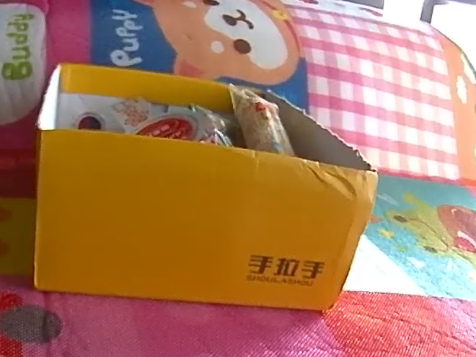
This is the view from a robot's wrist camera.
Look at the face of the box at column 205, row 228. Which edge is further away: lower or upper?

lower

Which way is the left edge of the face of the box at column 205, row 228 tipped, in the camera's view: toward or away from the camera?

toward

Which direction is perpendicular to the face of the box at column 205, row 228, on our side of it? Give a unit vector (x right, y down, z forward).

(0.26, 0.36, -0.90)

